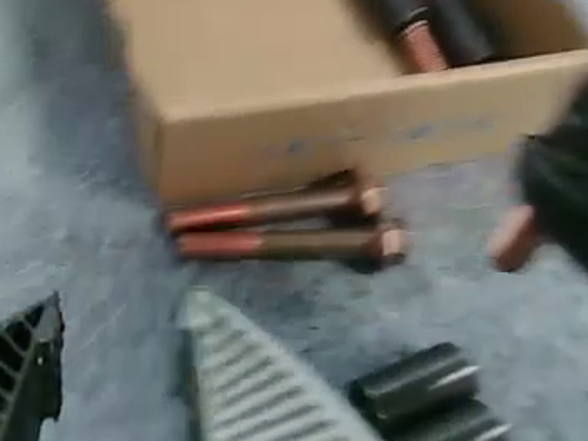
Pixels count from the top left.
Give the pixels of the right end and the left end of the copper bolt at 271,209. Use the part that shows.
384,193 and 166,223
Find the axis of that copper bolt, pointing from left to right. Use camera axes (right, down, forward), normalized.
x=0.96, y=-0.14, z=0.24
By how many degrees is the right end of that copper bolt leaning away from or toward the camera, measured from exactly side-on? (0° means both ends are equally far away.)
away by 13°
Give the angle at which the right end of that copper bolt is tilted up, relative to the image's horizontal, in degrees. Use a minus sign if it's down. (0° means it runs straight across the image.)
8
